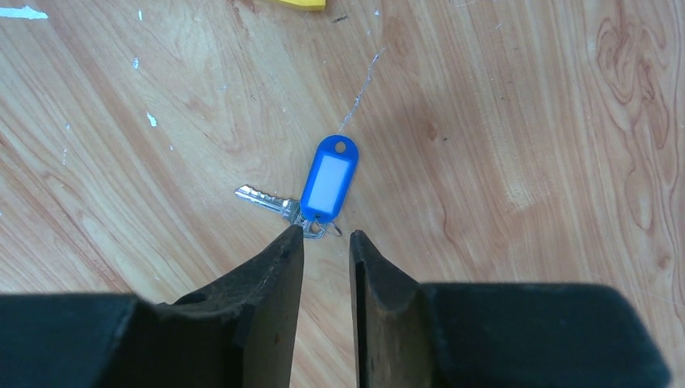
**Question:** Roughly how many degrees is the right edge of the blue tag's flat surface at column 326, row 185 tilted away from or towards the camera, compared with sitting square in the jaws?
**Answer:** away from the camera by 3 degrees

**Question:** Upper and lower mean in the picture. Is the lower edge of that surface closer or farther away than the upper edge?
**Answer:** farther away

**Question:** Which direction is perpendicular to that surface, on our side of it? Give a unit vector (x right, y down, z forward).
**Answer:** (0.05, 0.27, -0.96)

